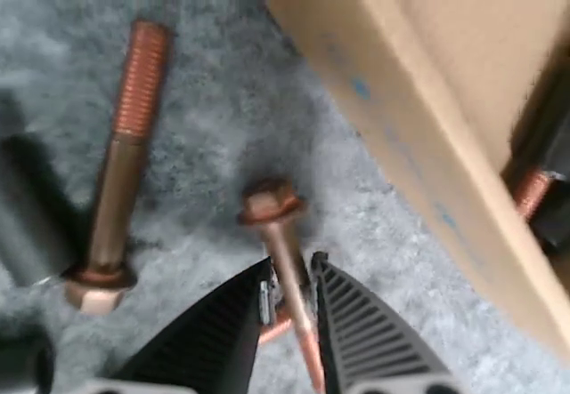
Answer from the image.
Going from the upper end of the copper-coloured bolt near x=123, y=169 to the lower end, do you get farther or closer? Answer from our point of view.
Farther
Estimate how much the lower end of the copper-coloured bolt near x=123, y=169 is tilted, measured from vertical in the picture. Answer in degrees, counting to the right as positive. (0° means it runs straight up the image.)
-12
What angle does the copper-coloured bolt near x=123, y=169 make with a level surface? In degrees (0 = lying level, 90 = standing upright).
1°
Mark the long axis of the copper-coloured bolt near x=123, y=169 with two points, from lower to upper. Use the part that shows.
x=94, y=313 and x=153, y=23
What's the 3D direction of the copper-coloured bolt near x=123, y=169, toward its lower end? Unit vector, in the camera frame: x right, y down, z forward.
(-0.29, 0.94, 0.19)
